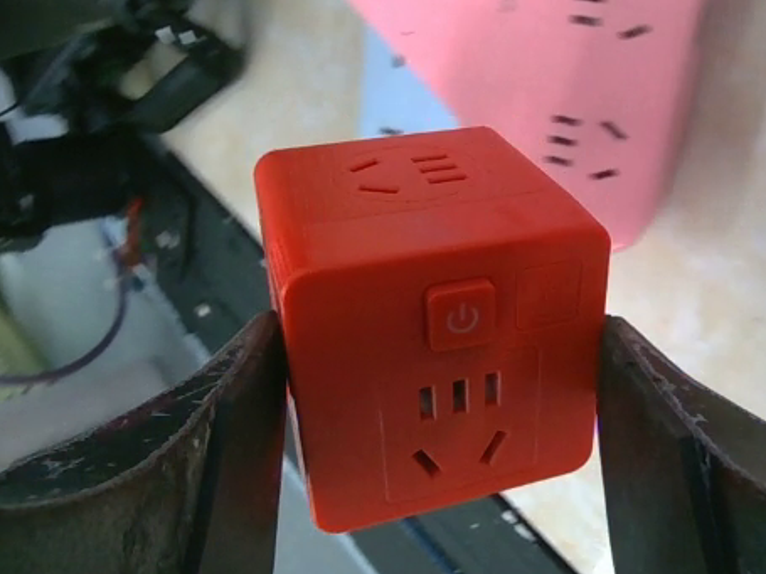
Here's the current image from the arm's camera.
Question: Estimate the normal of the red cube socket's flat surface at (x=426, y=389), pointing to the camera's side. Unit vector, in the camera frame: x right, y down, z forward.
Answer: [0.17, 0.46, -0.87]

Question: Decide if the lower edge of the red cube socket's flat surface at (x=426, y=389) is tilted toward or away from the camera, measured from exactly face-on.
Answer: Away from the camera

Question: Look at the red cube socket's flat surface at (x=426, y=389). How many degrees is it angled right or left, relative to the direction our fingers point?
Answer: 17 degrees right

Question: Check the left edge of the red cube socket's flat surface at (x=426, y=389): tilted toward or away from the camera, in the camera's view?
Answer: Toward the camera

